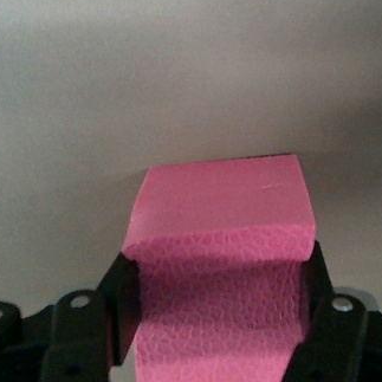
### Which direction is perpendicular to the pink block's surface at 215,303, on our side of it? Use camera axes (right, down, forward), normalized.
[-0.07, 0.35, -0.94]

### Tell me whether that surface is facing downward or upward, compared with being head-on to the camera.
Downward.

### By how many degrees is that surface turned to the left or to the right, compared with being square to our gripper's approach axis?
To the right by 3 degrees.

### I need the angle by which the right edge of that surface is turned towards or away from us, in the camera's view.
Towards us by 1 degree.

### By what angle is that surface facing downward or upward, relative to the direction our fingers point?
Downward by 5 degrees.

